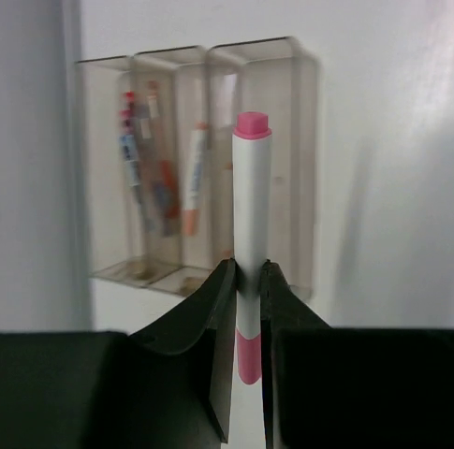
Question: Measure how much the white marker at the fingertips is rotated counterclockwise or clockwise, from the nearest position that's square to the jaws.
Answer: clockwise by 3 deg

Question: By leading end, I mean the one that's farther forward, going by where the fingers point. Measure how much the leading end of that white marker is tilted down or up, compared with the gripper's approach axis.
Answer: up by 66 deg

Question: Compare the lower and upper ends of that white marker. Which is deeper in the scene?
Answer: lower

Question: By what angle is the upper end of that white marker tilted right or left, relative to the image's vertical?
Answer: right by 1 deg

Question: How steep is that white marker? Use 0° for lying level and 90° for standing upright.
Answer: 11 deg

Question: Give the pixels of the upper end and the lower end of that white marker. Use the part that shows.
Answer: (254, 112) and (247, 384)

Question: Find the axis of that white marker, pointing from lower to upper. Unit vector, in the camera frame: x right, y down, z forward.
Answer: [-0.01, -0.90, -0.44]

